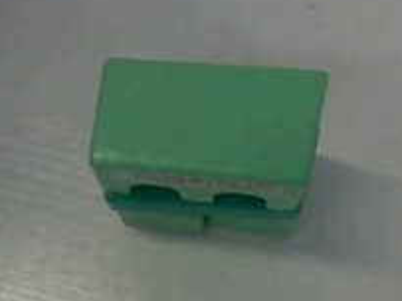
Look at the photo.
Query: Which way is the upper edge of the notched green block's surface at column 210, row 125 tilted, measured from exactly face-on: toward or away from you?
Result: Away from me.
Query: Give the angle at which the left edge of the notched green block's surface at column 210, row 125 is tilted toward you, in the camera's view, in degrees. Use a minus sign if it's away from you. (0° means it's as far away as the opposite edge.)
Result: -2
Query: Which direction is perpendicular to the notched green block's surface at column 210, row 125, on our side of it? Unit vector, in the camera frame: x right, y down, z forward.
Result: (-0.03, -0.30, -0.95)
